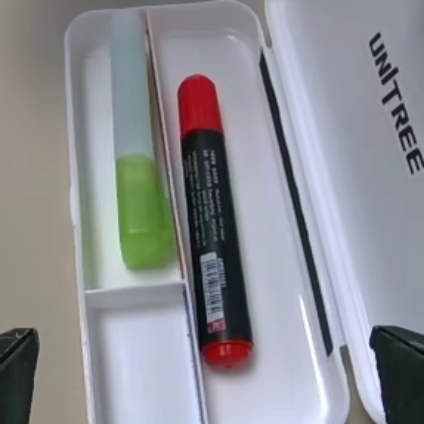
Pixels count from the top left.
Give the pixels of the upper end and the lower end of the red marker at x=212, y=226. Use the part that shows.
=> x=195, y=75 and x=228, y=368
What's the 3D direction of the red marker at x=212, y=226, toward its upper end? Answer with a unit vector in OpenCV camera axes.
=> x=-0.10, y=-0.84, z=0.53
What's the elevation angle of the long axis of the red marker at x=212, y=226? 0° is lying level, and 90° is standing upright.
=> 1°
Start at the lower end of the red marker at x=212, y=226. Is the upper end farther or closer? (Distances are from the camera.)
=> farther
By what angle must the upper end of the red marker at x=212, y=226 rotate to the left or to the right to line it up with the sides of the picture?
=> turn it 6° right
